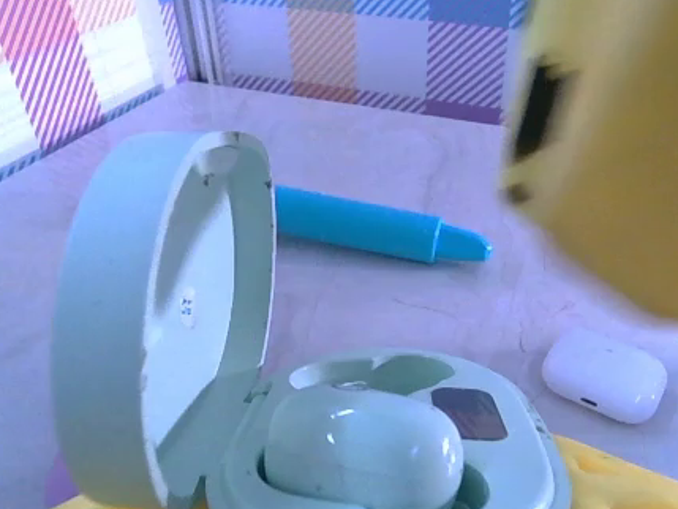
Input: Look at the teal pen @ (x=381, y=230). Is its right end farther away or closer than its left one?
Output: closer
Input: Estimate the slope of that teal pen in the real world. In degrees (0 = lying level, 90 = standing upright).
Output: 2°
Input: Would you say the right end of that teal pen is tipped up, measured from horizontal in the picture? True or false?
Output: false
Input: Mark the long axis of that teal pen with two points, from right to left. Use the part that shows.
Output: (x=490, y=251) and (x=271, y=209)
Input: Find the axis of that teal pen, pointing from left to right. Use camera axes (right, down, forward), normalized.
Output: [0.94, 0.19, -0.28]
